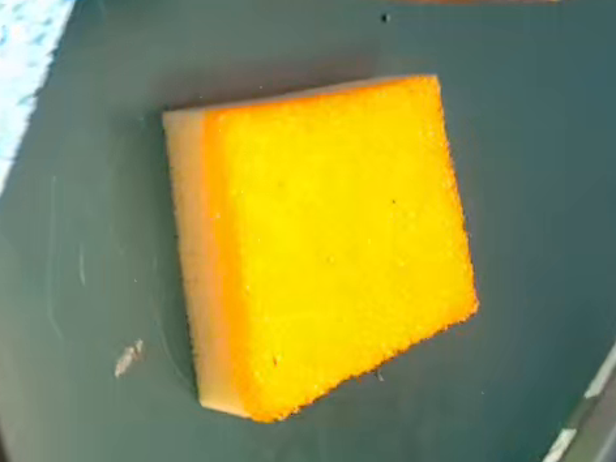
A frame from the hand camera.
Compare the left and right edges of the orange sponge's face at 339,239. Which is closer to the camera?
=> Left
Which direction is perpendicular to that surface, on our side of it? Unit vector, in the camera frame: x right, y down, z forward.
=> [0.83, 0.03, -0.55]
